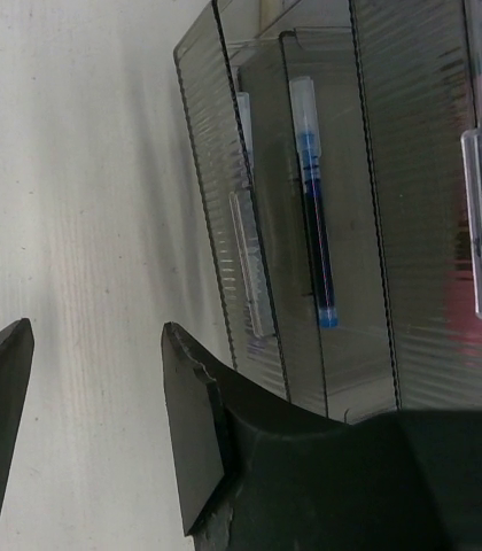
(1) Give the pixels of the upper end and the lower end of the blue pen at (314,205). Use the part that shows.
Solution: (299,77) and (328,327)
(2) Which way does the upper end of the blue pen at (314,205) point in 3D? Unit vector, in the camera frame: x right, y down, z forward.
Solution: [-0.12, -0.99, -0.10]
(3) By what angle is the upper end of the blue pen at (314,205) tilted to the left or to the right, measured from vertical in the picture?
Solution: left by 7 degrees
